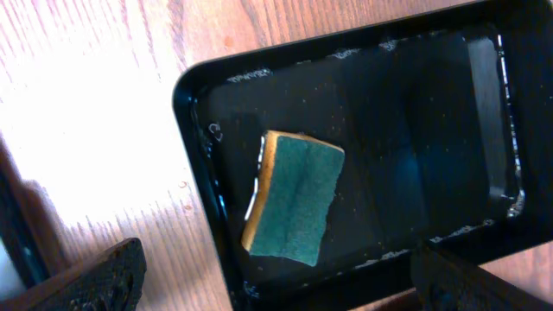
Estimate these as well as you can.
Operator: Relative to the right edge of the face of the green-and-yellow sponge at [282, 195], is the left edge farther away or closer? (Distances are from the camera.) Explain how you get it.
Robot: Normal (right, down, forward): x=0.27, y=0.17, z=-0.95
Result: Closer.
